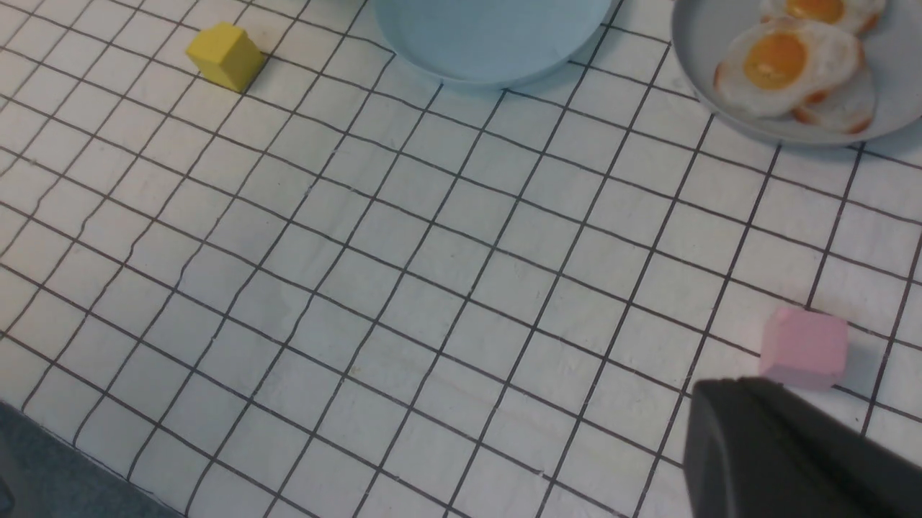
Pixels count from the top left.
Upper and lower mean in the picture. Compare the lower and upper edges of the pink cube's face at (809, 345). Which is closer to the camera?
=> The lower edge
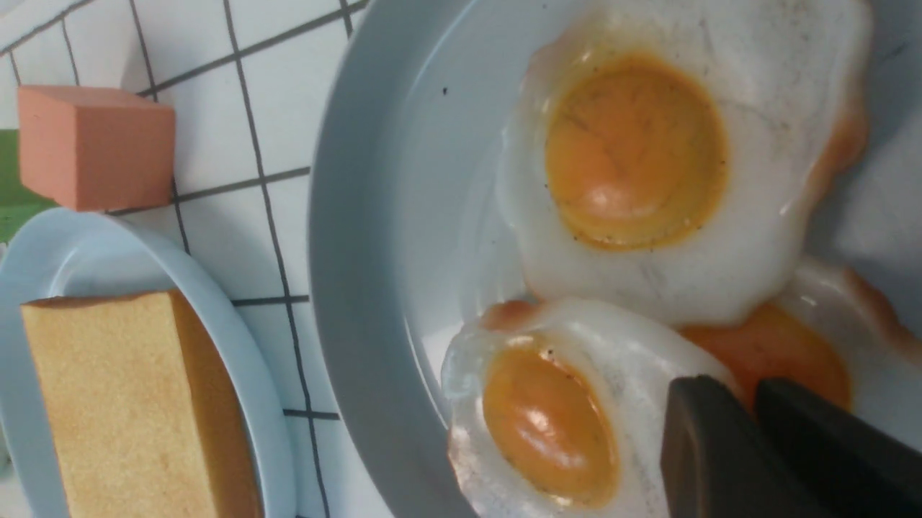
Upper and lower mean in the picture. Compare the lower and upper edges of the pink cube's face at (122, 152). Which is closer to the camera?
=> The upper edge
